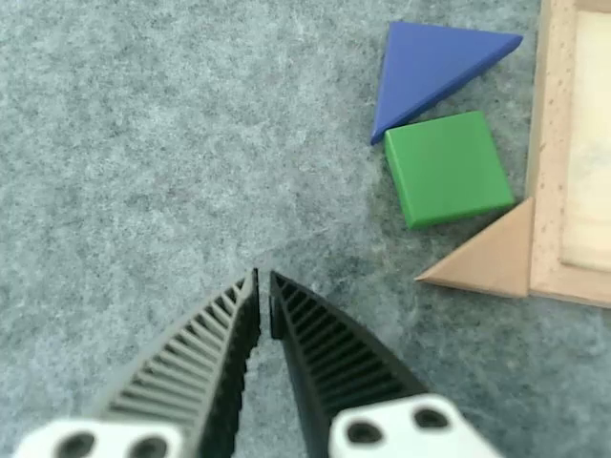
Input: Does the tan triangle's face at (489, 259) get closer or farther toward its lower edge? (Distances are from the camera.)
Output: Closer.
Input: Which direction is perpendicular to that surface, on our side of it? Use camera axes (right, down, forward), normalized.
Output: (-0.05, -0.24, -0.97)
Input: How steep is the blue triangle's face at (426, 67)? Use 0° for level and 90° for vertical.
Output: 3°.
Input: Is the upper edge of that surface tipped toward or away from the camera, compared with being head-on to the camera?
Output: Away from the camera.
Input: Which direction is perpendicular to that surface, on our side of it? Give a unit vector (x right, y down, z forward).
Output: (-0.10, -0.21, -0.97)
